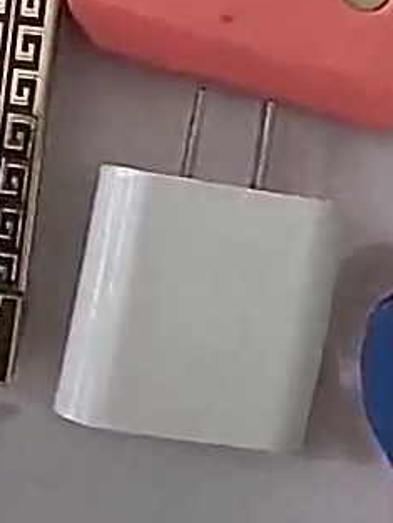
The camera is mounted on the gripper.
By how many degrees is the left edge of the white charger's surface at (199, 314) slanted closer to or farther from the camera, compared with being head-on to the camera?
9° closer to the camera

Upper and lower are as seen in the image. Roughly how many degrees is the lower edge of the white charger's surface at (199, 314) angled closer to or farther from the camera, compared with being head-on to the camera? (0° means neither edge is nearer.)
8° farther from the camera

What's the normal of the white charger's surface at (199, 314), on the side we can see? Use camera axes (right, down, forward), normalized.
(0.15, 0.08, -0.99)

